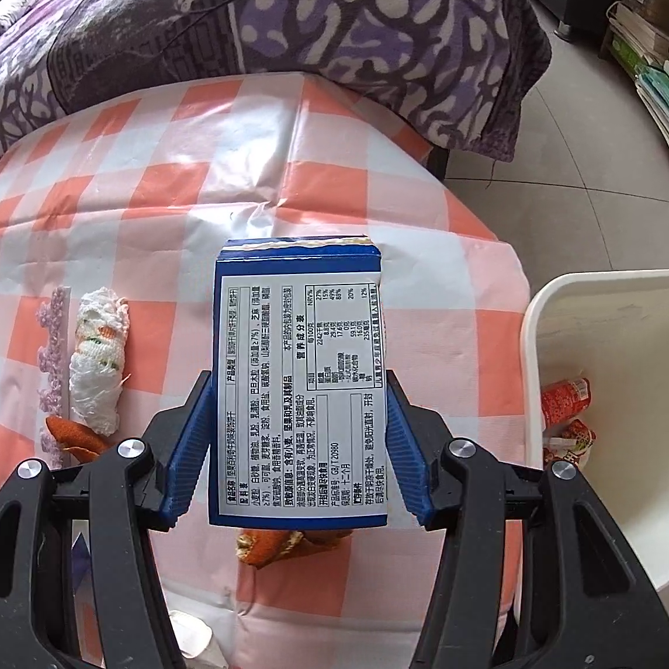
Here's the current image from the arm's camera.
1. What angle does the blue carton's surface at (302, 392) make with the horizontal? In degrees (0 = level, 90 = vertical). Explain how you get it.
Normal (right, down, forward): [0.03, -0.19, -0.98]
Up: [-0.09, -0.25, -0.96]
Result: 8 deg
